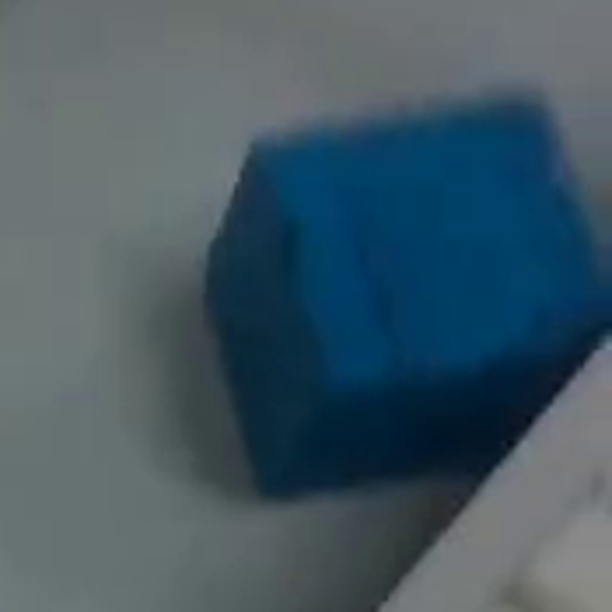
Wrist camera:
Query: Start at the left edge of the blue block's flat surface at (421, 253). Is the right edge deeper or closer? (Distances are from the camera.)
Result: deeper
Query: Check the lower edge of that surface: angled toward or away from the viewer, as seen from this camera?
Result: toward
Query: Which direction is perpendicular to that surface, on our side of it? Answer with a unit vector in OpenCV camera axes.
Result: (0.10, -0.52, -0.85)
